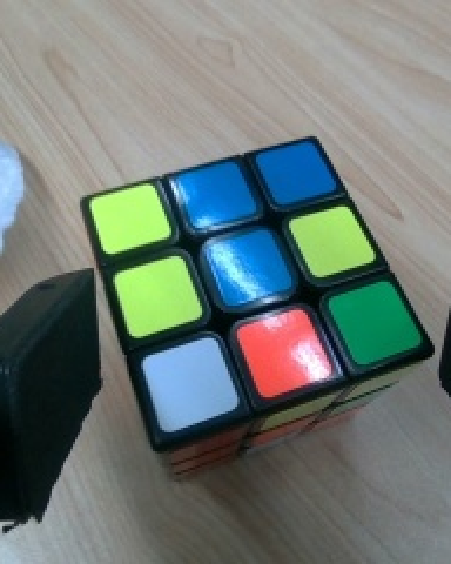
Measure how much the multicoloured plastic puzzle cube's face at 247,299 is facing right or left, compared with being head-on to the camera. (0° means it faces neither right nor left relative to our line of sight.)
4 degrees right
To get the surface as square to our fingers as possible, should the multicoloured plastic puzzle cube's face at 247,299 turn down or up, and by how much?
Turn it 40 degrees down
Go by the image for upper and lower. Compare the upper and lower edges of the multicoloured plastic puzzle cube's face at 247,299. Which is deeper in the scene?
Upper
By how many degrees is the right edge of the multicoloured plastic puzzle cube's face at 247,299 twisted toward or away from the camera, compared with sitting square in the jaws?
1 degree away
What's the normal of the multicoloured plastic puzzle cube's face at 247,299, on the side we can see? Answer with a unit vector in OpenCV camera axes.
x=0.03, y=-0.39, z=-0.92
